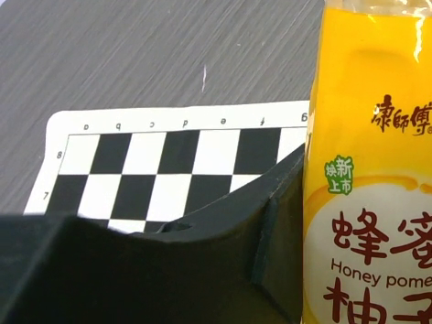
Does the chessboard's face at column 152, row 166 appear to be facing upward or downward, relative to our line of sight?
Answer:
up
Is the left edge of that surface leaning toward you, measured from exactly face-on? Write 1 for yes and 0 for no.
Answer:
0
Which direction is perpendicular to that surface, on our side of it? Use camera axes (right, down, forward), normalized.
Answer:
x=-0.61, y=-0.21, z=-0.76
